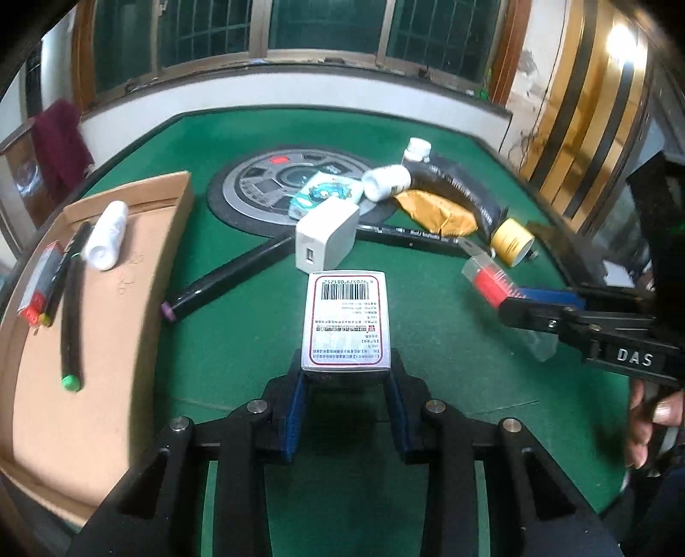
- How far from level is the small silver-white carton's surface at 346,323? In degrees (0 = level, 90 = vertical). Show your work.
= Normal (right, down, forward): (0.05, -0.55, -0.83)
Up: (0.12, -0.66, -0.74)
Result: 9°
